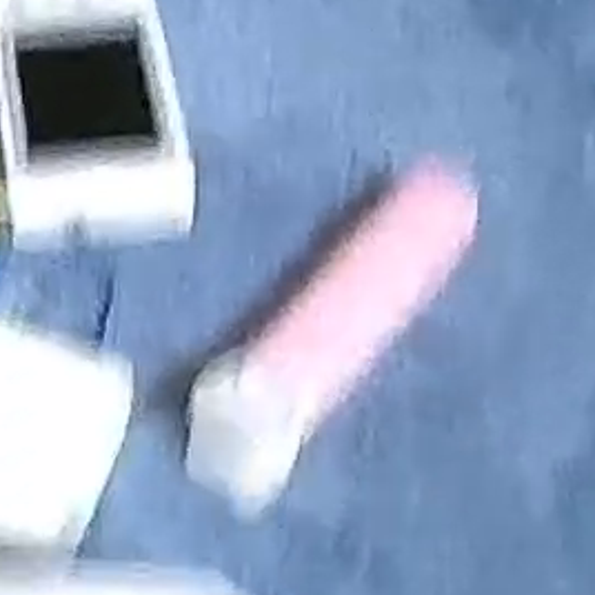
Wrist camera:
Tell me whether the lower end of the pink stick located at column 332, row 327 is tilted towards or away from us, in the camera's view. Towards us
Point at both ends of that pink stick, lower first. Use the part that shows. column 198, row 482 and column 461, row 169
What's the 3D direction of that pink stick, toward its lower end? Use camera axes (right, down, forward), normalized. x=-0.59, y=0.65, z=-0.47
